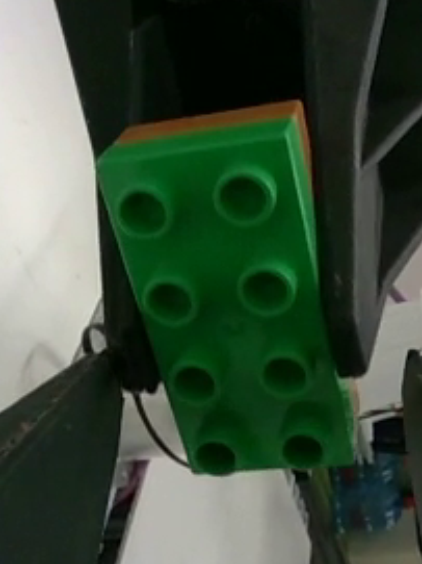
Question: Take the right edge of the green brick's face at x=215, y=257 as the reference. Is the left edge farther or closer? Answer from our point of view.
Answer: Farther.

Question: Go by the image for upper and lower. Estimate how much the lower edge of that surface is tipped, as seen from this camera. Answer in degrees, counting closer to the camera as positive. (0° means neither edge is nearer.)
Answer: -25

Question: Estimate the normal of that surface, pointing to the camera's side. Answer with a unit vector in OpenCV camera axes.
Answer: x=-0.15, y=0.45, z=-0.88

